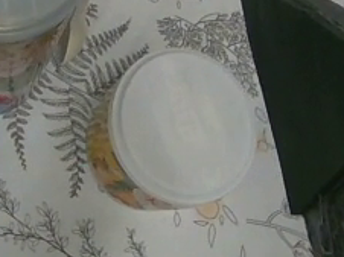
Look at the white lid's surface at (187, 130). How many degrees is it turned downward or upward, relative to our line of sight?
Upward by 9 deg
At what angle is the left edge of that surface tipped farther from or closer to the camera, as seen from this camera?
Closer to the camera by 18 deg
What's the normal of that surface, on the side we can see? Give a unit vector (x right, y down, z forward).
(0.28, -0.15, -0.95)
